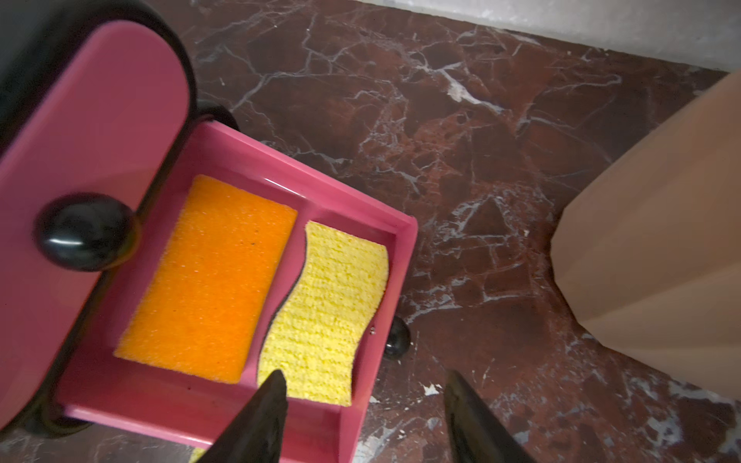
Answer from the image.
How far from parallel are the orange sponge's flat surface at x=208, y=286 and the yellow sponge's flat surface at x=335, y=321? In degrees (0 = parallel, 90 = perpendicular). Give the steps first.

Normal (right, down, forward): (0.32, -0.14, -0.94)
Other normal: (0.28, -0.18, -0.94)
Result: 3 degrees

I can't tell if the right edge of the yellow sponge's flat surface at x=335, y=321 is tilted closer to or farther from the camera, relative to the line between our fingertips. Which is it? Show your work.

Normal (right, down, forward): (0.28, -0.18, -0.94)
Line between the fingertips: (1.00, 0.01, 0.03)
Result: farther from the camera

